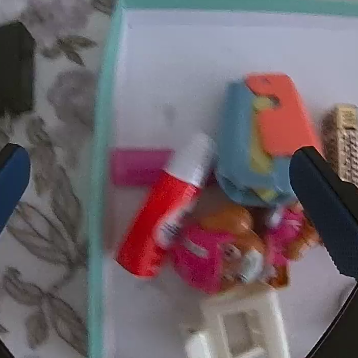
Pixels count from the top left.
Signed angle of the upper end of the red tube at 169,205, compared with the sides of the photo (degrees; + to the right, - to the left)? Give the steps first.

Ends: upper 203,133; lower 132,274
Result: 27

